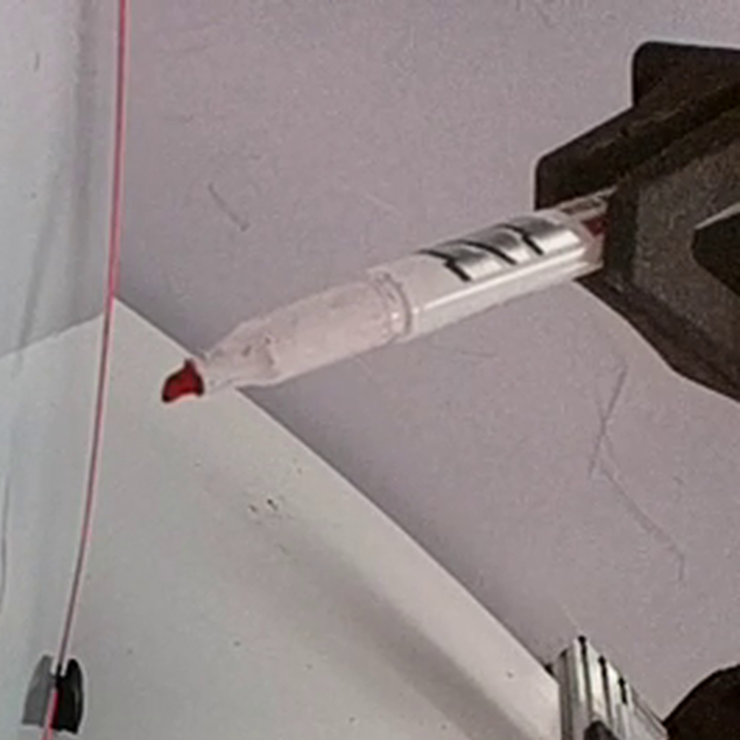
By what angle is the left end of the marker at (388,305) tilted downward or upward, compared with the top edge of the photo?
20° down
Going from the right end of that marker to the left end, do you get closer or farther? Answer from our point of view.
Closer
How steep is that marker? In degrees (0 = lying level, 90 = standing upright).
39°
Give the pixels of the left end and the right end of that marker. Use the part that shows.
(160,390) and (619,225)
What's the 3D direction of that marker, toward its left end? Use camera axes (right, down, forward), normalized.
(-0.82, 0.32, -0.46)
